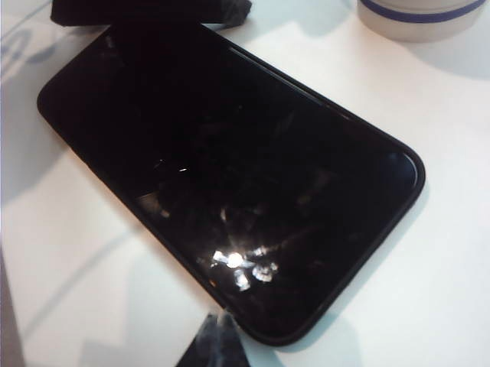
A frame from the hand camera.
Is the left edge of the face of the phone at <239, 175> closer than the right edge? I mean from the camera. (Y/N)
N
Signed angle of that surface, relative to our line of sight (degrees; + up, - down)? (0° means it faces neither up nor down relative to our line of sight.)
25
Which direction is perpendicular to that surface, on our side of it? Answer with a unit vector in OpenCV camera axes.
[-0.24, -0.39, -0.89]
